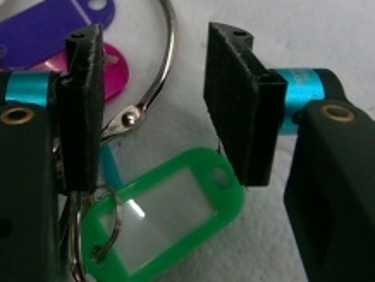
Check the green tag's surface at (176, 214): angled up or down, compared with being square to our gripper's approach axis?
Up

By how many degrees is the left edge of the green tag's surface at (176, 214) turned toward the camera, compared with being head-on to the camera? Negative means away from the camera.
2

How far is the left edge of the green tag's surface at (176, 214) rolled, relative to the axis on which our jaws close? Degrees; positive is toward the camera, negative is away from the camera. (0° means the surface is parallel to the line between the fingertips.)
-6

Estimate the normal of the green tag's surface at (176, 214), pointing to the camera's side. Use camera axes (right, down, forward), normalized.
x=0.06, y=-0.21, z=-0.98

